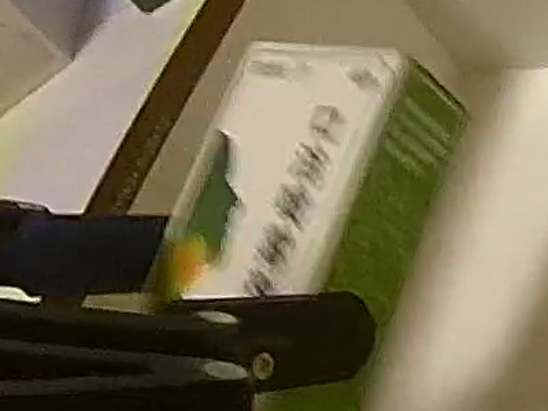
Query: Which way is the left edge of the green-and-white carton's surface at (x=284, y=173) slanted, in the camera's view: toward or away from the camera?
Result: Away from the camera
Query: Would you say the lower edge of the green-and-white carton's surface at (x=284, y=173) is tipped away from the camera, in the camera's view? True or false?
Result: False
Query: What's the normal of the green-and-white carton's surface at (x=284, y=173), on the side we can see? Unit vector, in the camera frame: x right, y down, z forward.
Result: [-0.58, -0.46, -0.67]
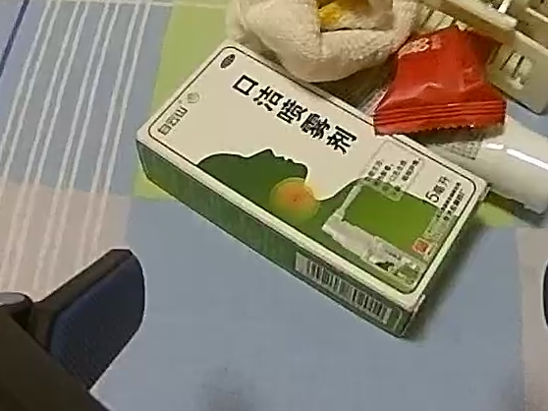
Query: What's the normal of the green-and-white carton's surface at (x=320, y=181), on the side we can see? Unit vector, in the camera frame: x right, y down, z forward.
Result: [-0.02, -0.43, -0.90]
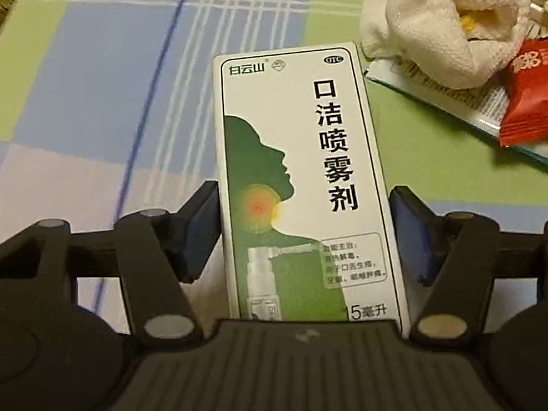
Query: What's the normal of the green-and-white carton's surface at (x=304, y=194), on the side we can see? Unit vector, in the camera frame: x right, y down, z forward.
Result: [-0.08, -0.23, -0.97]
